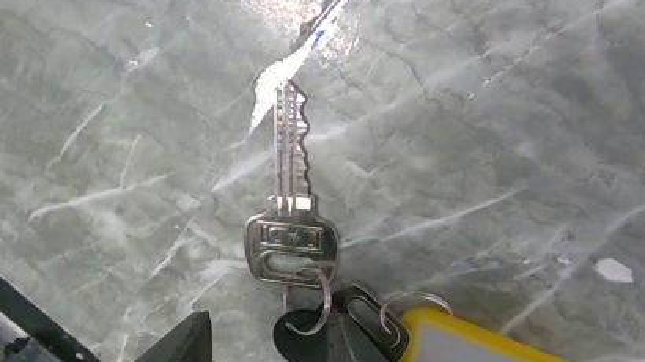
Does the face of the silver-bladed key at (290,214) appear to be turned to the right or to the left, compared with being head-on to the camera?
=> left
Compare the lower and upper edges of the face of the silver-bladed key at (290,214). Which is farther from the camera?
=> lower
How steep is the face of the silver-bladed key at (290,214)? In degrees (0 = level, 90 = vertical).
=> 3°
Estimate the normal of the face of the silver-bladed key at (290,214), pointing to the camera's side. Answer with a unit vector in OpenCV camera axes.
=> x=-0.32, y=0.31, z=-0.89
